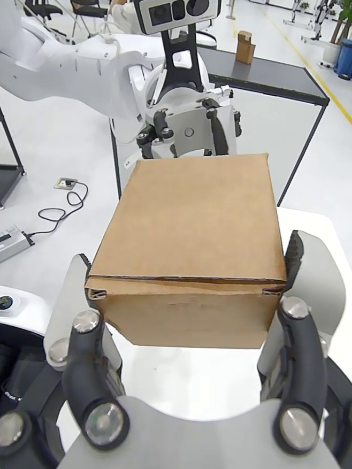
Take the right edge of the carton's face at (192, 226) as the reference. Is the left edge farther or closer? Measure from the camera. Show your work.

Normal (right, down, forward): (-0.16, -0.68, -0.71)
Result: Farther

